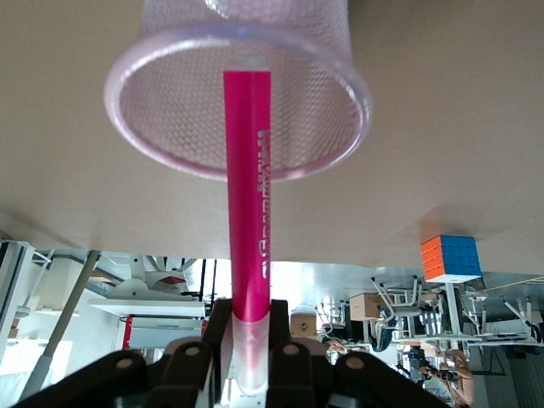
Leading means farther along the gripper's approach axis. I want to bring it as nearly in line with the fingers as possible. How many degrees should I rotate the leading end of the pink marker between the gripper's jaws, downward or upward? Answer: Turn it up by 74°
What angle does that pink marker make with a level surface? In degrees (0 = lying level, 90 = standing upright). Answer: 44°
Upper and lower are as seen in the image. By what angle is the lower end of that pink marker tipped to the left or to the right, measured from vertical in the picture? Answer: Right by 1°
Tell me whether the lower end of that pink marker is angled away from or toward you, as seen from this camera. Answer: Away
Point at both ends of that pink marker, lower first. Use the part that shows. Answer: (251, 393) and (248, 66)
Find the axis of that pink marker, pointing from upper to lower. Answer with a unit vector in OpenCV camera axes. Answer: x=-0.01, y=0.90, z=0.43
